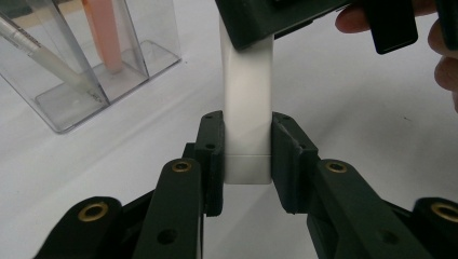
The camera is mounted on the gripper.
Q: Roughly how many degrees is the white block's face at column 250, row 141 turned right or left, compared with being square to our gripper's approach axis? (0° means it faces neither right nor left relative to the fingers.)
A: left by 12 deg
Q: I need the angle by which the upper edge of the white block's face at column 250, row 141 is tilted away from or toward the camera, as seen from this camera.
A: toward by 10 deg
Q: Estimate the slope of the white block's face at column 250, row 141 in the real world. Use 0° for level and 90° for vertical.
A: 48 deg
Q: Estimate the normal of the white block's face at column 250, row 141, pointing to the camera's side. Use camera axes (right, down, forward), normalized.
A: x=-0.21, y=0.13, z=-0.97
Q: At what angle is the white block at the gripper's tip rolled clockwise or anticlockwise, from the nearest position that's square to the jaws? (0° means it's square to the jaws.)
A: 0 deg
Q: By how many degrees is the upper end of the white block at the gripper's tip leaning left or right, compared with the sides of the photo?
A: 0 deg
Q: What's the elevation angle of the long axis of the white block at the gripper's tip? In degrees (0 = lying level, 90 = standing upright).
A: 41 deg
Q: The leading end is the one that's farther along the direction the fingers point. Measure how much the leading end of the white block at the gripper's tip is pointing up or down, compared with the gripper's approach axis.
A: up by 75 deg
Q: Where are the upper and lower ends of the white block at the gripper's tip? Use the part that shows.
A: column 247, row 20 and column 248, row 184
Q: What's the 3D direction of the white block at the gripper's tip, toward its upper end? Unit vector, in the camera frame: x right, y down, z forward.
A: x=-0.01, y=-1.00, z=-0.04
